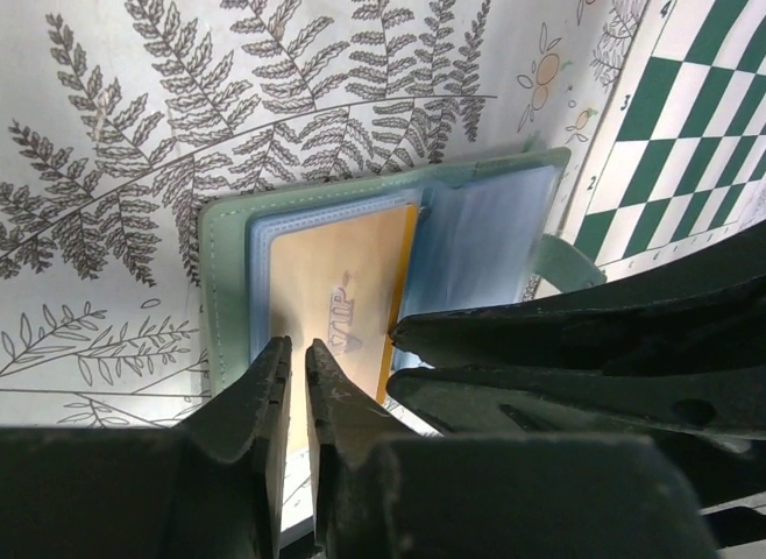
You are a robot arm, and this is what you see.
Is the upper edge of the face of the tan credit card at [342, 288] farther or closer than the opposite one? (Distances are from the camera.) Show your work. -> Normal (right, down, forward): x=0.65, y=0.40, z=-0.65
Result: closer
